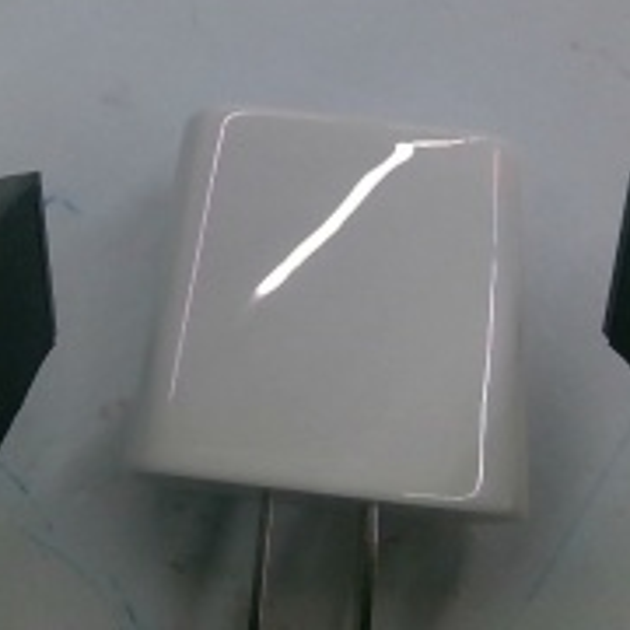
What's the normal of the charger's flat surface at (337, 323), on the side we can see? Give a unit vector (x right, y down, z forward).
[0.08, -0.24, -0.97]
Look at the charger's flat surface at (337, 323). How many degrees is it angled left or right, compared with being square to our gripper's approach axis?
1° right
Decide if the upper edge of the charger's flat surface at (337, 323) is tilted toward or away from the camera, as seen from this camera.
away from the camera
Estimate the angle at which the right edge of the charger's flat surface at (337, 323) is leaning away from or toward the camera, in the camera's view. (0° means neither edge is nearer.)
6° away from the camera
